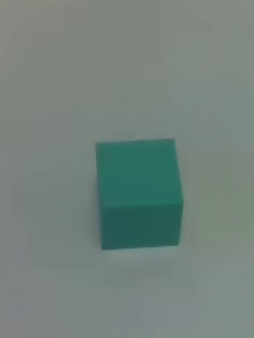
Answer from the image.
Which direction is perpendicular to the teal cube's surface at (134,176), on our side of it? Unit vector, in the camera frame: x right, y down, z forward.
(0.01, -0.63, -0.78)
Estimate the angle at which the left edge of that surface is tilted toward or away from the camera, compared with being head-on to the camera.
1° toward the camera
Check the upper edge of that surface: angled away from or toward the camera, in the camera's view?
away from the camera
